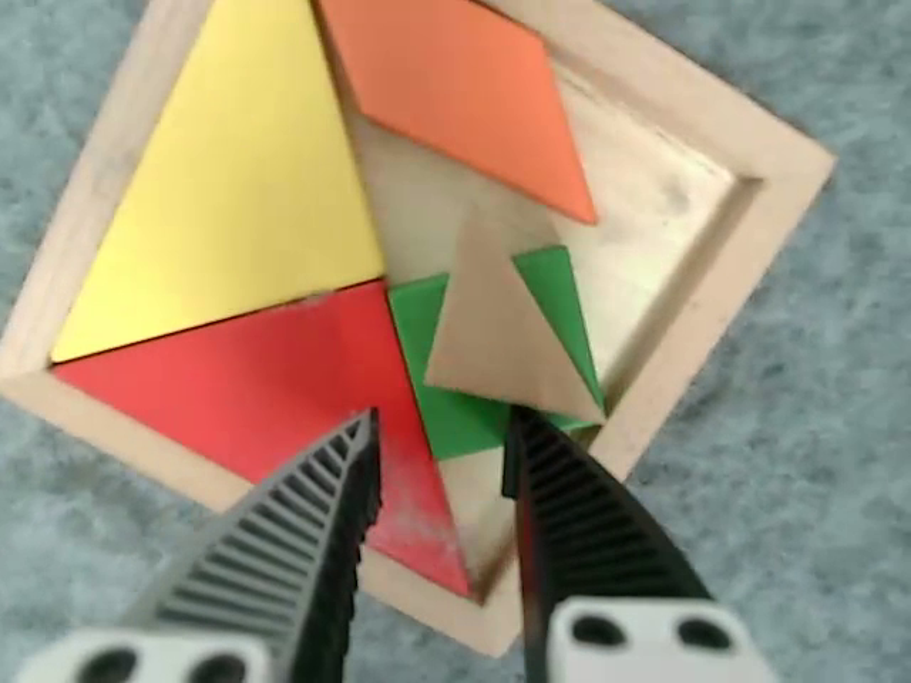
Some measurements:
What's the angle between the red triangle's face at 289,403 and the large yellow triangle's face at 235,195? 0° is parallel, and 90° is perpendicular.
2°
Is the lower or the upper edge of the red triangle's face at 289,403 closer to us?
The upper edge
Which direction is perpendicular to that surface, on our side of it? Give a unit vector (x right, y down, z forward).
x=-0.02, y=0.23, z=-0.97
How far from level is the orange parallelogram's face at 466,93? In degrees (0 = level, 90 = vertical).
3°
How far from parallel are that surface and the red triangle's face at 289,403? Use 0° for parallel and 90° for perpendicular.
2°
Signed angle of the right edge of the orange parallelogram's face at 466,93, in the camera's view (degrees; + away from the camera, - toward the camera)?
1
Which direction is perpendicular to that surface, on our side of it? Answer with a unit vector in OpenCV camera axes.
x=0.00, y=0.21, z=-0.98
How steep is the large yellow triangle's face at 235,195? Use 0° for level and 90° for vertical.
1°
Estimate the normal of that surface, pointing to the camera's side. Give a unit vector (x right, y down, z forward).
x=-0.05, y=0.22, z=-0.97
